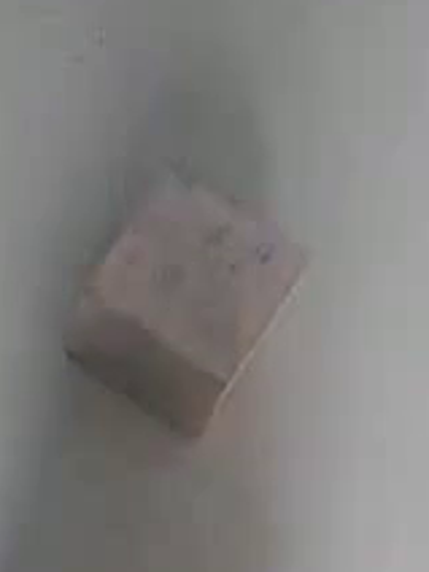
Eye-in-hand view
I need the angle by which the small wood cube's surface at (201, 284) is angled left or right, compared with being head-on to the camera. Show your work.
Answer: Normal (right, down, forward): [0.16, -0.41, -0.90]
Result: right by 9 degrees
